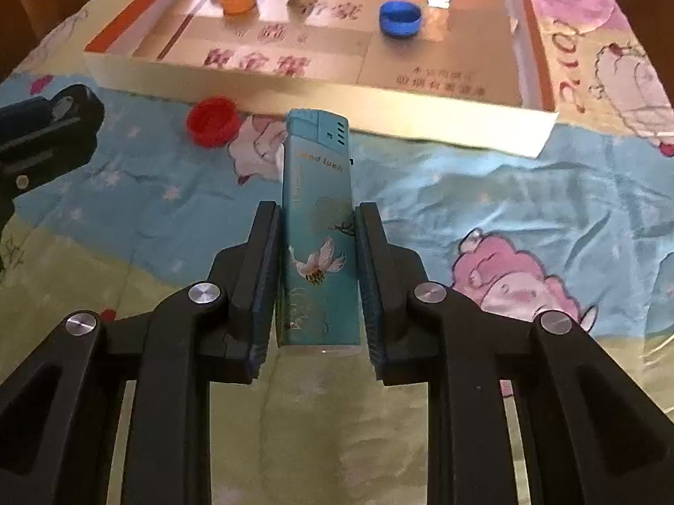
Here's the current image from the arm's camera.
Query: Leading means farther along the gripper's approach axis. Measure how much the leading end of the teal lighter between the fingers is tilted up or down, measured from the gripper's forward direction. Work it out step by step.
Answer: Ends: upper x=315, y=109; lower x=318, y=346
Axis, lower to upper (right, down, forward): [-0.03, -0.92, 0.39]
Fingers: [-0.04, -0.57, 0.82]
Result: up by 32°
